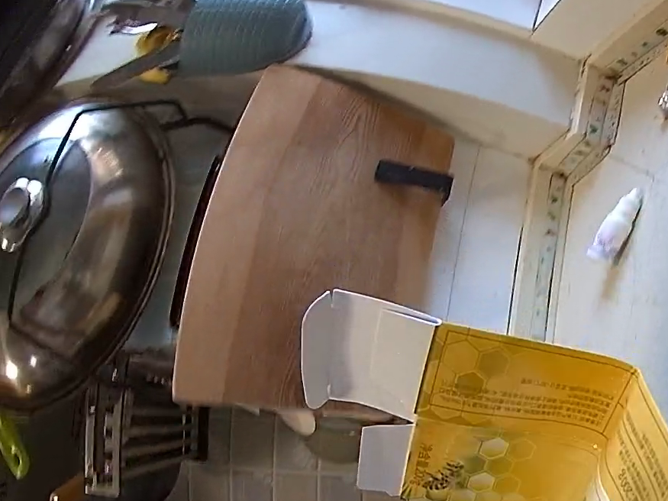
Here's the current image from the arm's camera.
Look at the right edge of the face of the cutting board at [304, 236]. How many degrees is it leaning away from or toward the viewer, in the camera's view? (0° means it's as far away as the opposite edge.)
19° away from the viewer

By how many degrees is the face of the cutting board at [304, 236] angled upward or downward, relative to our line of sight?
15° upward

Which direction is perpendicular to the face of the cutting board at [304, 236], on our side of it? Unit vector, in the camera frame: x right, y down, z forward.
[0.37, -0.21, -0.90]

